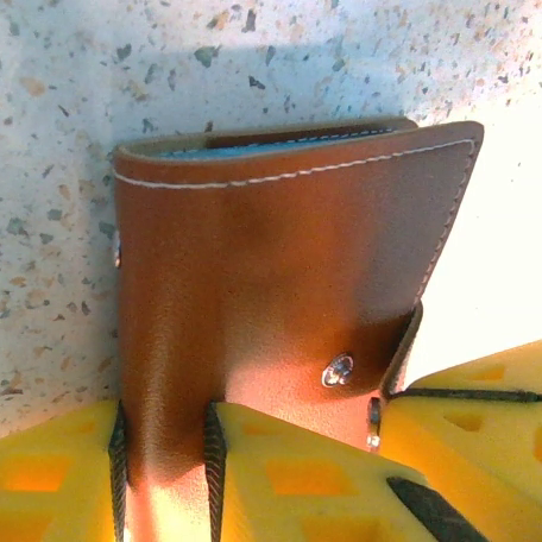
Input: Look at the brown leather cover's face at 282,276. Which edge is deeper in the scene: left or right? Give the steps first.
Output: Normal (right, down, forward): (0.63, 0.46, -0.63)
Result: Right.
